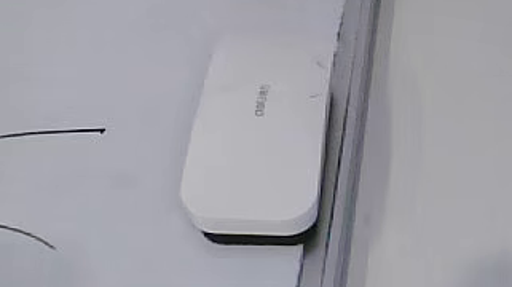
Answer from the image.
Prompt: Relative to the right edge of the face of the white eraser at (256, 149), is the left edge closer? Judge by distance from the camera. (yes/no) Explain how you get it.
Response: Normal (right, down, forward): [-0.13, -0.69, -0.71]
Result: no

